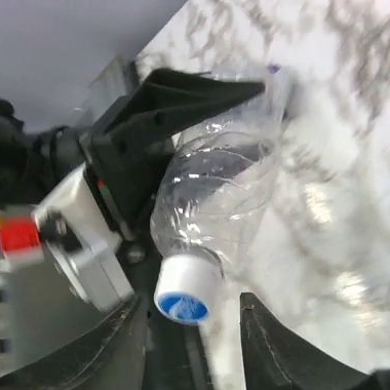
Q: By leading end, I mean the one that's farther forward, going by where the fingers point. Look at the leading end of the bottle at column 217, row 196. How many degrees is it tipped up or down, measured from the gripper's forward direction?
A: up by 3°
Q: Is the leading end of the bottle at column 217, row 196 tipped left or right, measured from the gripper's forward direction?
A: right
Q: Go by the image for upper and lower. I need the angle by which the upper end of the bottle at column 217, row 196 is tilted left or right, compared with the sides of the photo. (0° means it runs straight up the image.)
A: right by 23°
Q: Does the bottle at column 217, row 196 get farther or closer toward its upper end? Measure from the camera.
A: farther
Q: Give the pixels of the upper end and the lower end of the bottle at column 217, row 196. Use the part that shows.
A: column 272, row 66 and column 166, row 318
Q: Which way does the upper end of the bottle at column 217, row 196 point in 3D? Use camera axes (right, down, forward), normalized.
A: x=0.32, y=-0.68, z=0.66
